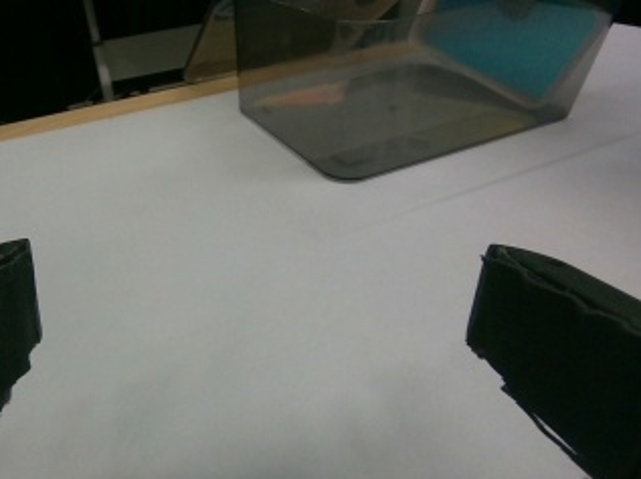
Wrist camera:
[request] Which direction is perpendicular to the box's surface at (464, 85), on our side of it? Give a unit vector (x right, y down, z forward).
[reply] x=0.54, y=0.56, z=-0.63
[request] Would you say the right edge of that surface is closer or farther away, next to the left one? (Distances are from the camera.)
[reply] farther away
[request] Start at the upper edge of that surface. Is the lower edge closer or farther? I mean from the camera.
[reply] farther
